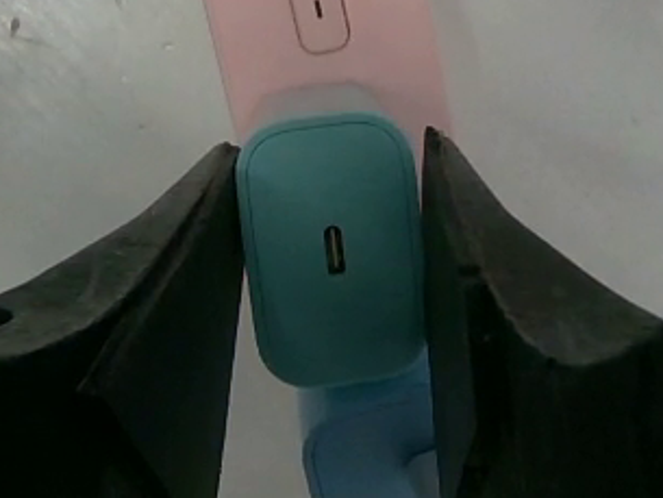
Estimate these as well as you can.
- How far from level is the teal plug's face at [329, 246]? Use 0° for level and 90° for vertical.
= 2°
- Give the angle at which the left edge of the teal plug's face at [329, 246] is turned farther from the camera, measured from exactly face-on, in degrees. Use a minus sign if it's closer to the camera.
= -5
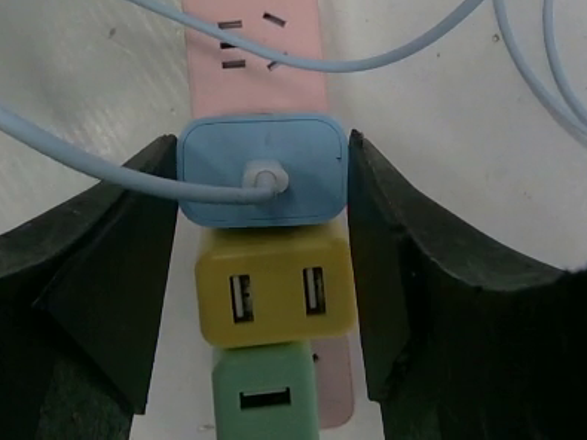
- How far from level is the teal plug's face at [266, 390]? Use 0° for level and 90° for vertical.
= 1°
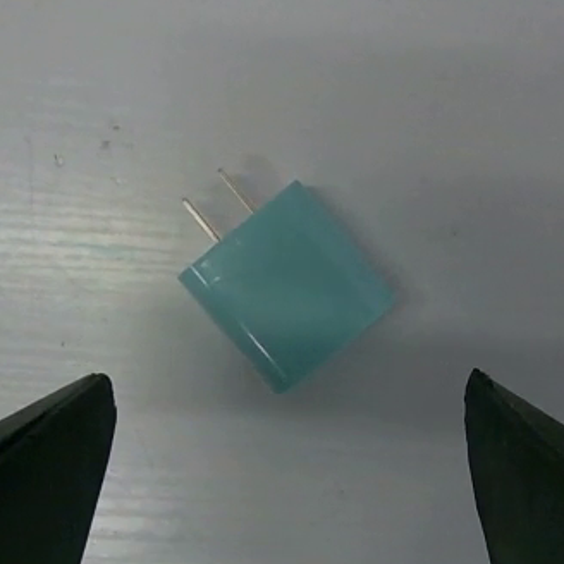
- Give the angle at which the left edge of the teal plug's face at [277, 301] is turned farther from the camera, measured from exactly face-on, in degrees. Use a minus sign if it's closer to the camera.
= 4
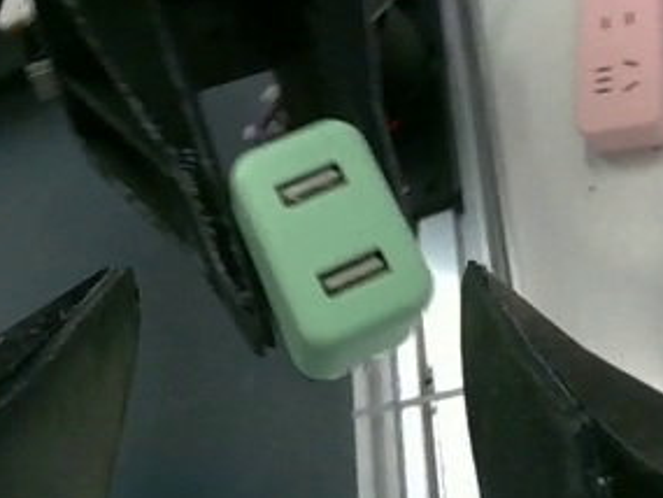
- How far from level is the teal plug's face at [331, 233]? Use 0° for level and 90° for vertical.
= 36°
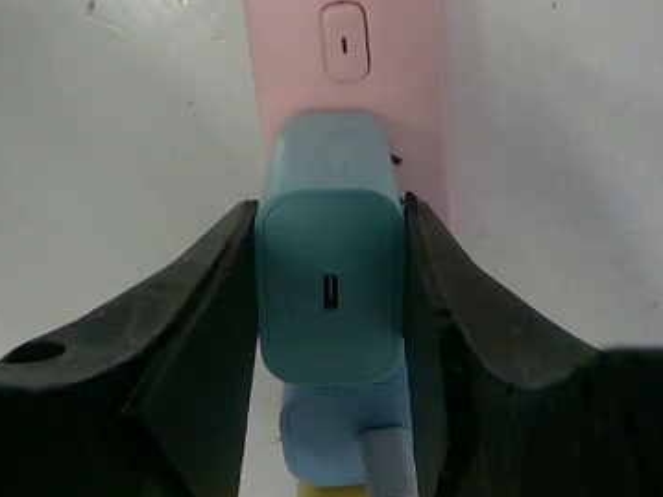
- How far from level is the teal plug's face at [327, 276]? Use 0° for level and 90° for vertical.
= 5°
